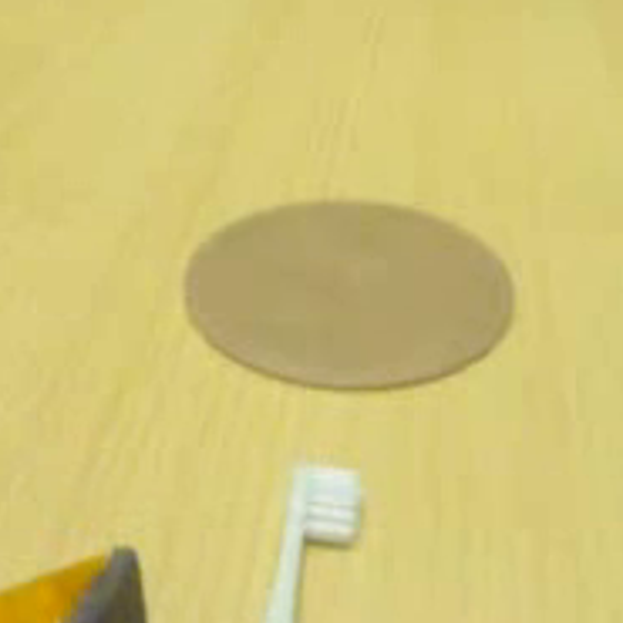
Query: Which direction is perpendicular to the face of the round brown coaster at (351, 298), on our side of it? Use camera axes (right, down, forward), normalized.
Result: [0.04, -0.78, -0.63]
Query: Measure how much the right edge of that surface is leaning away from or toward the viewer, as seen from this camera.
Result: 6 degrees away from the viewer
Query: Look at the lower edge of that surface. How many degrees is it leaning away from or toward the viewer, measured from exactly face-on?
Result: 52 degrees toward the viewer
